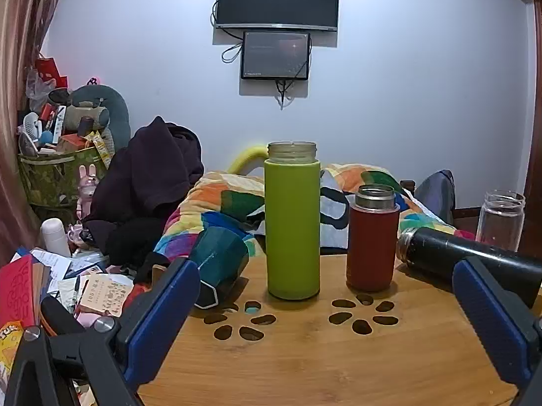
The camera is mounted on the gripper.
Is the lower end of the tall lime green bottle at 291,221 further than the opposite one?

Yes.

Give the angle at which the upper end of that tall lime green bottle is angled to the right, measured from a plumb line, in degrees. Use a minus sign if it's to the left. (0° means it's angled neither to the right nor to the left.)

0

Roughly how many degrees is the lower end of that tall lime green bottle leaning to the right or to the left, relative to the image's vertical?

1 deg right.

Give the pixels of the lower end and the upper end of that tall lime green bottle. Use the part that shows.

293,300 and 291,141

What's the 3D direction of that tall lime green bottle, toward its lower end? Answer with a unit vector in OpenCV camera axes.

x=0.02, y=0.96, z=0.27

